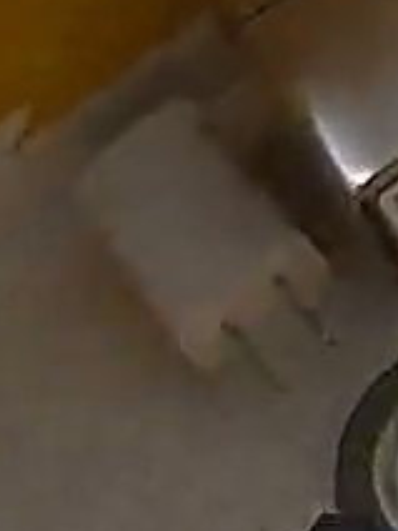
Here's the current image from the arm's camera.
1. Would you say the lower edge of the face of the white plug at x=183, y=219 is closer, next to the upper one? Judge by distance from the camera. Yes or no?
yes
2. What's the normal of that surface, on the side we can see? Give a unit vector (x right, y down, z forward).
[-0.34, -0.29, -0.89]
